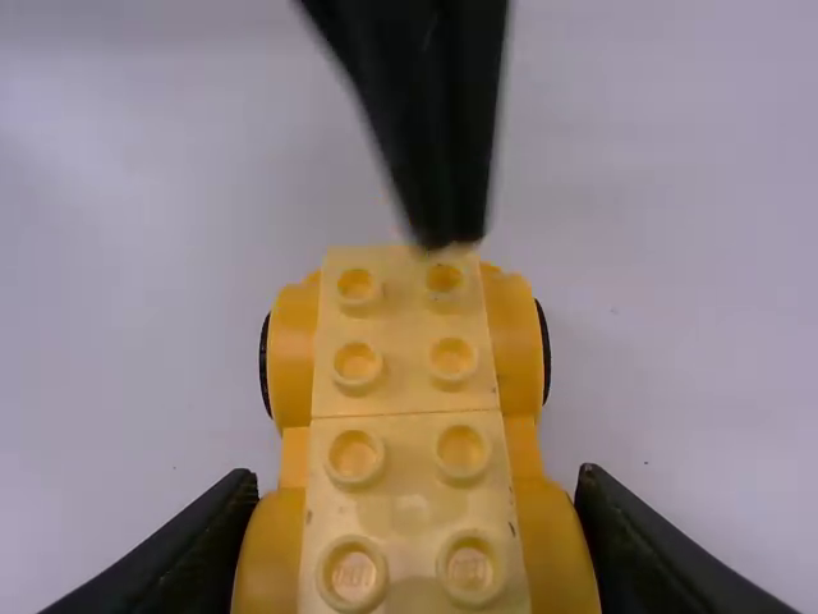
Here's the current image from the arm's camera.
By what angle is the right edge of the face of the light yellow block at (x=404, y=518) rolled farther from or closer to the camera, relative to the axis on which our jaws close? 0 degrees
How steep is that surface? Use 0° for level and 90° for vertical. 3 degrees
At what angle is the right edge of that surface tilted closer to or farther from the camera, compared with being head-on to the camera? 2 degrees closer
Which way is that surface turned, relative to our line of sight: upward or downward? Up
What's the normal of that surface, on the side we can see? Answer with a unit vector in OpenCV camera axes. [-0.02, -0.53, -0.85]
